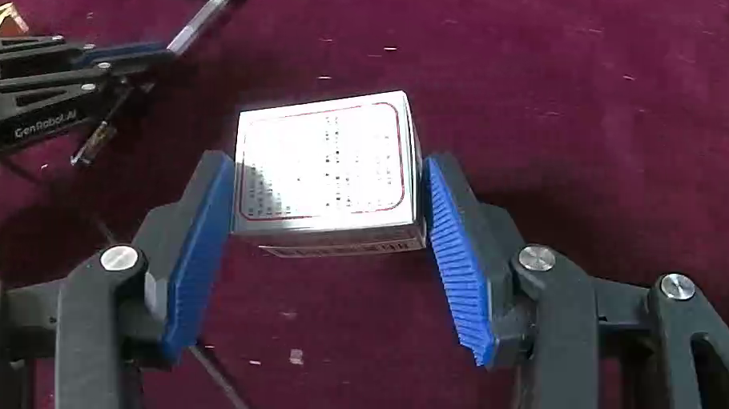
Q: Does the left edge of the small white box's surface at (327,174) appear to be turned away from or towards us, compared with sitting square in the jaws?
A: away
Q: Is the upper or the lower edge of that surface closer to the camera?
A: lower
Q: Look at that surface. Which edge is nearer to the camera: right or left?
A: right
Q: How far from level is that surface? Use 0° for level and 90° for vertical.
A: 11 degrees
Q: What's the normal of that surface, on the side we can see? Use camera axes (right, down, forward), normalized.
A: [-0.20, -0.21, -0.96]
